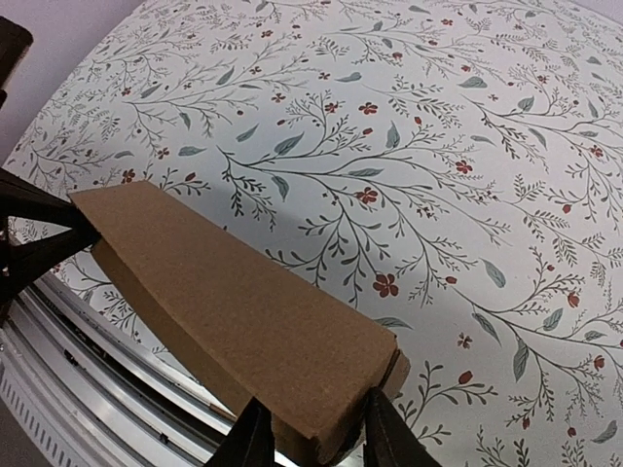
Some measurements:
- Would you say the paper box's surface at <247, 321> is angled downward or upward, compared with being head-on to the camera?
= Up.
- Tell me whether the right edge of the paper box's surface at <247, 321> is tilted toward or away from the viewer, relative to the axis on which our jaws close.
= Away.
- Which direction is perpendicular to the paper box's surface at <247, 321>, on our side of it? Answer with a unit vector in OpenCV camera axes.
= x=0.13, y=-0.87, z=-0.48
